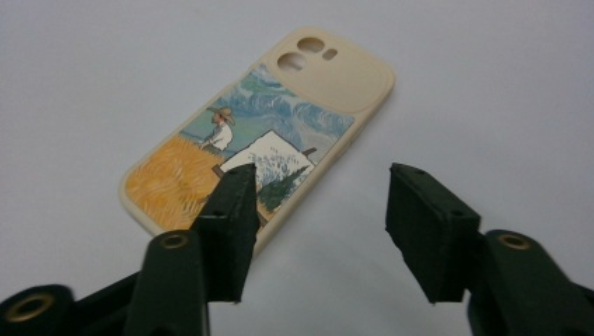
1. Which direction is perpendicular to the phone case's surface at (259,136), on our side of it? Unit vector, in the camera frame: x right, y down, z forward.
[0.03, -0.46, -0.89]
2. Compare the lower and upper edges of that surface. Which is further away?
upper
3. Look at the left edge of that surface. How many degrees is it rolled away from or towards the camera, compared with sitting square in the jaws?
towards by 1°
